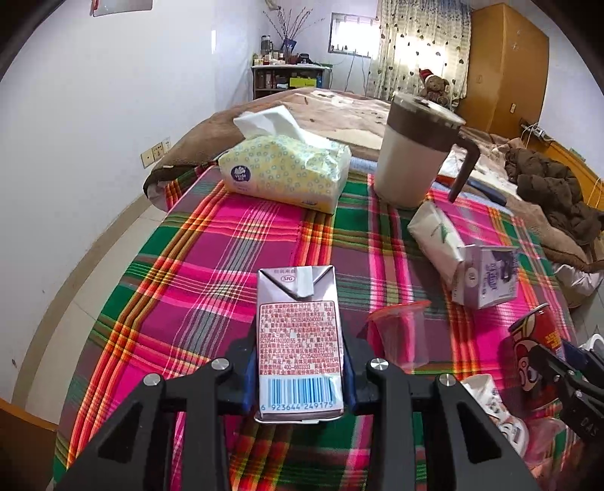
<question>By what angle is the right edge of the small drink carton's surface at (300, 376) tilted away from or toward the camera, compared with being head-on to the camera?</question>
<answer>Toward the camera by 2 deg</answer>
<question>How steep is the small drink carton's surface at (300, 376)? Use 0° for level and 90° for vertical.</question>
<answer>7 deg</answer>
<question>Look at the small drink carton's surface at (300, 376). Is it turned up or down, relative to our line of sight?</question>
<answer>Up</answer>
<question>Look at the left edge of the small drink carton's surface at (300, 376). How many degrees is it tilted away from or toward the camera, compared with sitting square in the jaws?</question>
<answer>Away from the camera by 3 deg</answer>
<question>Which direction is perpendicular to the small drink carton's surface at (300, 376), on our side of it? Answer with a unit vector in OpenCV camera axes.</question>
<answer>(-0.03, -0.66, -0.75)</answer>
